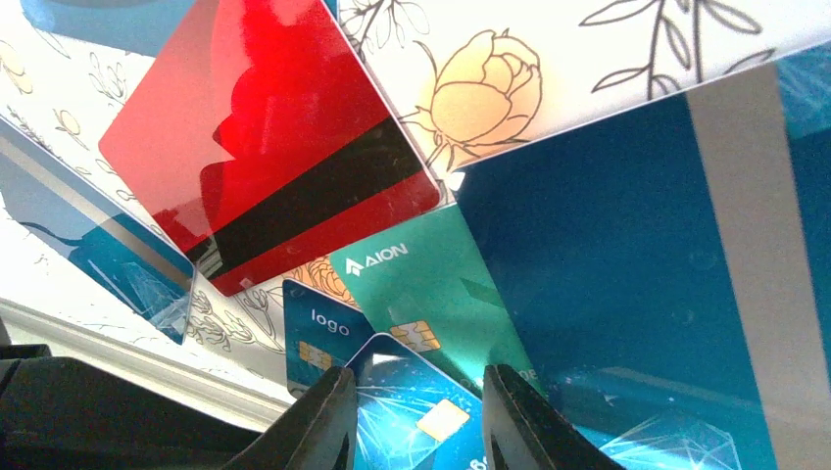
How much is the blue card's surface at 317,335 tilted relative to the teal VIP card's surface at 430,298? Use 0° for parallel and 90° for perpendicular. 1 degree
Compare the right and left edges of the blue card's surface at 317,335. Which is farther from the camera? the left edge
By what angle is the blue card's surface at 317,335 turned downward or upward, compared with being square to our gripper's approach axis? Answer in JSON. {"direction": "down", "degrees": 7}
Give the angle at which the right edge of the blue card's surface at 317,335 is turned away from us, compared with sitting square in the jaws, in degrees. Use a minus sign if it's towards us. -23
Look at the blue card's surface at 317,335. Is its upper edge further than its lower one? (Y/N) N
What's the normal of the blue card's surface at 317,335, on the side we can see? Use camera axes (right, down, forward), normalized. [-0.41, 0.49, -0.77]
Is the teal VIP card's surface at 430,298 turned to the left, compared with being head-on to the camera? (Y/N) Y
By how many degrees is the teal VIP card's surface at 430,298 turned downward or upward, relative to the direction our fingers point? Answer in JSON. {"direction": "down", "degrees": 7}
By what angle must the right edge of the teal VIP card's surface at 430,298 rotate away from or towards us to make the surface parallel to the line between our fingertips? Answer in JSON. {"turn": "away", "degrees": 22}
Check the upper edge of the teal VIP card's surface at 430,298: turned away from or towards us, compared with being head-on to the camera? towards
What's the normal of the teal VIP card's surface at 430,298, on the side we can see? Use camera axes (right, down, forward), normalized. [-0.40, 0.50, -0.77]
